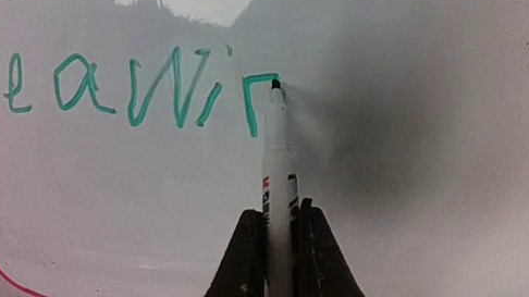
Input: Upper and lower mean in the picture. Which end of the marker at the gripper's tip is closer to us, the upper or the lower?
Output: Lower
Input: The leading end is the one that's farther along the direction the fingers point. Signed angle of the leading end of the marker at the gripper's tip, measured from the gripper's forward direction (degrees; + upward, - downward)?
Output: -7
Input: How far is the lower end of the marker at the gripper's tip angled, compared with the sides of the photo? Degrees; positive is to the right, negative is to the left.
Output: 2
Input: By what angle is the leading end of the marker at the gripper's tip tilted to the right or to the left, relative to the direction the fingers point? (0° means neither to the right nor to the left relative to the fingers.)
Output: 1° left
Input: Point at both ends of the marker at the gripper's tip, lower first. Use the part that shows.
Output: (284, 296) and (276, 79)
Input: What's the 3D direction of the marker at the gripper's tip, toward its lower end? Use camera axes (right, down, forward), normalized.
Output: (-0.01, 0.60, -0.80)
